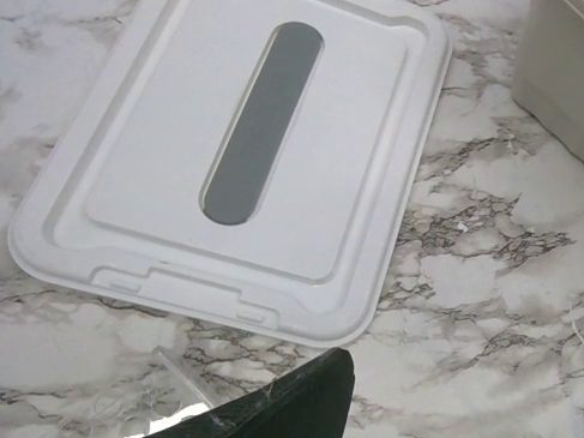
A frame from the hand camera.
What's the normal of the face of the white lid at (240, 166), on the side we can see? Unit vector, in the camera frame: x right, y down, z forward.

x=-0.10, y=-0.39, z=-0.91

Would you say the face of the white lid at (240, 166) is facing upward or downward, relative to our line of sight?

up

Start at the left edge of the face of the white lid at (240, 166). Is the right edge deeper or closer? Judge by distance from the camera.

closer

